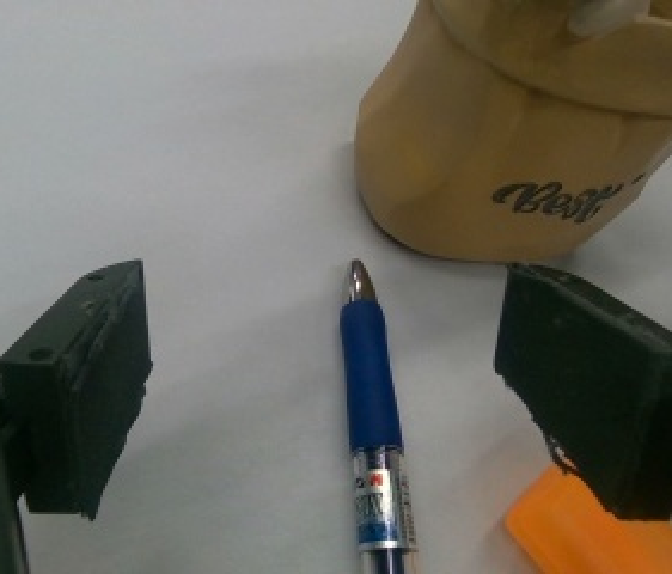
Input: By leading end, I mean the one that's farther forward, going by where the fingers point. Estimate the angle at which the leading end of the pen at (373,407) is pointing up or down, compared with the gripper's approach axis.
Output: up by 38°
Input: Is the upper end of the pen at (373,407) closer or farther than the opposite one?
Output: farther
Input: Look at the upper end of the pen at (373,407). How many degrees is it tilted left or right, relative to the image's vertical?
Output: left by 6°
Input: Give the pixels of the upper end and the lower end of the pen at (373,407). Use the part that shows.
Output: (357,261) and (391,573)
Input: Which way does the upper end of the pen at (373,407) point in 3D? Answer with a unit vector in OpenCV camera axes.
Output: (-0.07, -0.83, 0.56)
